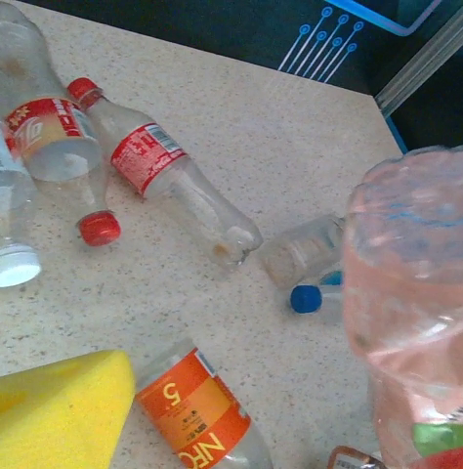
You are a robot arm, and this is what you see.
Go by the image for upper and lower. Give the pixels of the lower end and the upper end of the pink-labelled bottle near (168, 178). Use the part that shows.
(246, 258) and (74, 80)
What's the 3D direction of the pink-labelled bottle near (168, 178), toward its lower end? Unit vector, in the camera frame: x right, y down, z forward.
[0.69, 0.73, 0.03]
